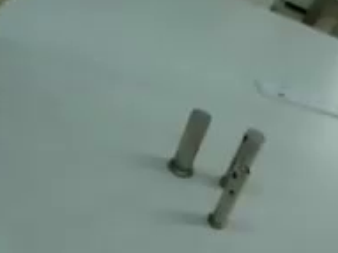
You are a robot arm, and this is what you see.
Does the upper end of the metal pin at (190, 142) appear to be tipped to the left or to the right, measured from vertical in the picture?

right

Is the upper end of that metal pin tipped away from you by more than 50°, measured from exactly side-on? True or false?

false

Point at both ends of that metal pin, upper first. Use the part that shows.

(204, 110) and (177, 175)

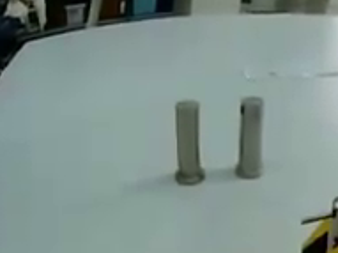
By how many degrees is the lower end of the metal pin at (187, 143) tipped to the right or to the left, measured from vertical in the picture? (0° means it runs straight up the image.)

1° right

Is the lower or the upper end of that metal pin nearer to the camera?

upper

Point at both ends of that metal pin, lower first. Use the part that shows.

(189, 185) and (187, 101)

